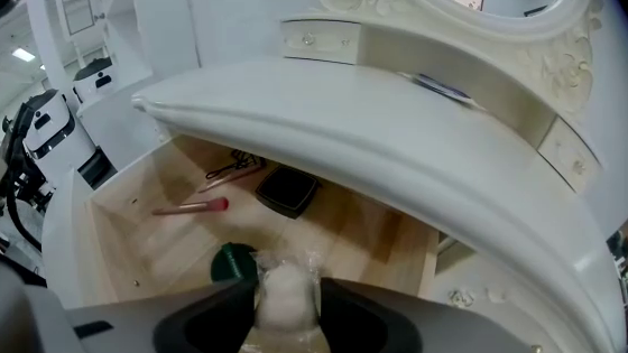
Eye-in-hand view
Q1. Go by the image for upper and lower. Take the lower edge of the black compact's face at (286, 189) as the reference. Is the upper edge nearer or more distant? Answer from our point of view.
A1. More distant.

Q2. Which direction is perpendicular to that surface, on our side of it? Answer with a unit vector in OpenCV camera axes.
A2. [0.08, -0.65, -0.76]

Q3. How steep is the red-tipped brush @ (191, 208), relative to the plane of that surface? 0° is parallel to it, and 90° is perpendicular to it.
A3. 2 degrees.

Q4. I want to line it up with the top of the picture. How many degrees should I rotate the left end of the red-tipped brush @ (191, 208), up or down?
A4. Turn it 8 degrees up.

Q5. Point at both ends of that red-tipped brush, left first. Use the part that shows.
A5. (152, 213) and (228, 203)

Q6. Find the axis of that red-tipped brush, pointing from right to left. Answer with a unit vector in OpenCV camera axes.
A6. [-0.96, 0.12, -0.24]

